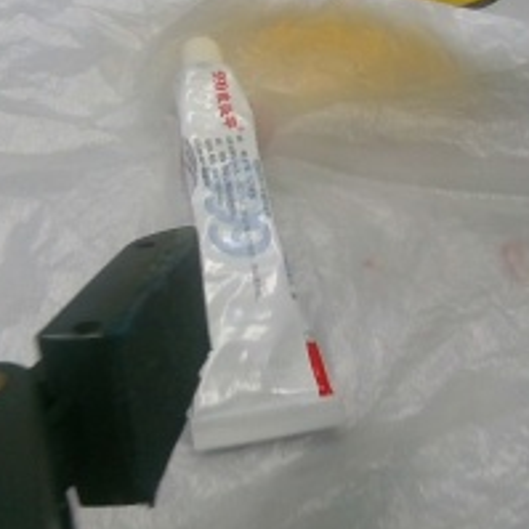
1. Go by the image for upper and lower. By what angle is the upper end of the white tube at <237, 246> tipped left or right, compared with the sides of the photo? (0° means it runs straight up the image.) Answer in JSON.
{"direction": "left", "degrees": 11}
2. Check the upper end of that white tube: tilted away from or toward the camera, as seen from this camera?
Away
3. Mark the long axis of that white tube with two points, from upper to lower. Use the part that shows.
<198, 38> and <274, 437>
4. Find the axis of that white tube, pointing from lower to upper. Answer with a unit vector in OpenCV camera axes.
x=-0.17, y=-0.86, z=0.47
